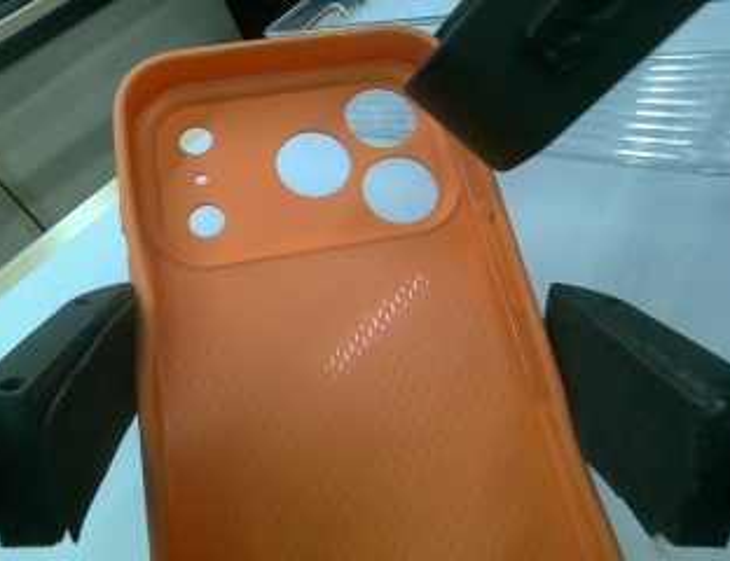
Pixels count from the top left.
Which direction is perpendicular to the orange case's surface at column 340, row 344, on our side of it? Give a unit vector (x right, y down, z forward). (0.15, -0.32, -0.94)
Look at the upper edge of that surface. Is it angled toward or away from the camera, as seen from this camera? away
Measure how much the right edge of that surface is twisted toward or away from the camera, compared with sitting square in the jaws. away by 1°
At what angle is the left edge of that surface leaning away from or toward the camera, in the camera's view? toward by 6°
